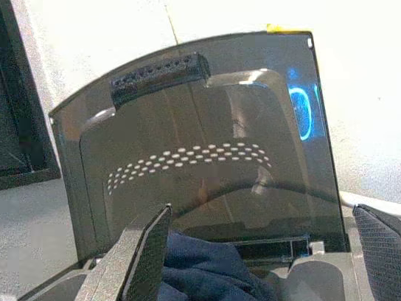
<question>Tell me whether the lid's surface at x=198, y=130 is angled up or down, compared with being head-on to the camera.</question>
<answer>down</answer>
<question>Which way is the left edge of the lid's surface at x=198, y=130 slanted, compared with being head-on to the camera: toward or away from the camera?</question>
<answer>away</answer>
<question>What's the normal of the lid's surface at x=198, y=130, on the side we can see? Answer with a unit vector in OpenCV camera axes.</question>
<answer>[-0.38, 0.20, -0.90]</answer>
